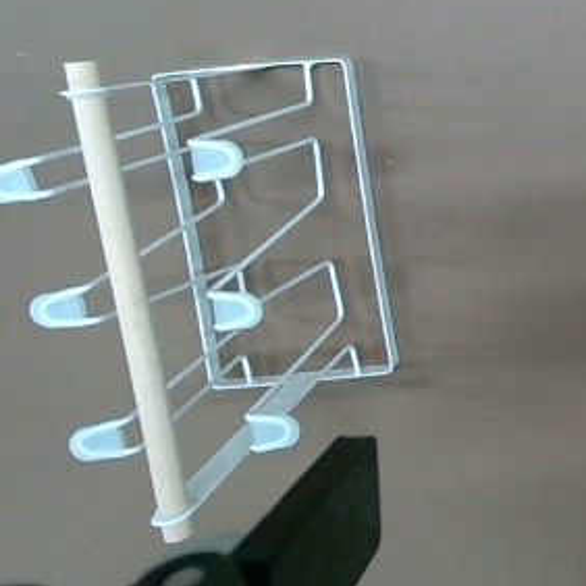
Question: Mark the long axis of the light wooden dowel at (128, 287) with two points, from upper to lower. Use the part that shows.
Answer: (82, 62) and (175, 514)

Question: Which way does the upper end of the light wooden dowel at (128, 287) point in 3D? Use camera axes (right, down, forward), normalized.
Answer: (-0.17, -0.93, -0.33)

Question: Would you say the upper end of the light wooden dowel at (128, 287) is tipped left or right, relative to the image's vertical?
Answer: Left

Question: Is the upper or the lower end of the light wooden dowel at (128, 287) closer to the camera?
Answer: The upper end

